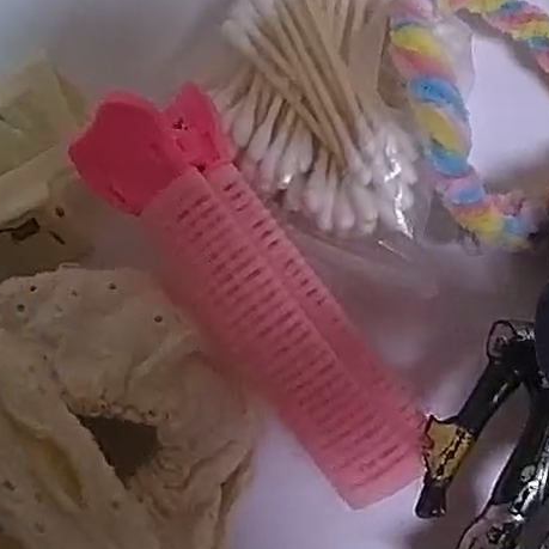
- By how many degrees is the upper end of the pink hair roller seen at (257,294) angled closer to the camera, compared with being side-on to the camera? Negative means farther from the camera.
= -3
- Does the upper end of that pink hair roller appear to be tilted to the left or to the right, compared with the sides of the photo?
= To the left
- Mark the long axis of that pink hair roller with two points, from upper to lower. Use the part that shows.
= (120,89) and (400,491)
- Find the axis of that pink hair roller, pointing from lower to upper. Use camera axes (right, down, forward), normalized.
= x=-0.57, y=-0.82, z=0.06
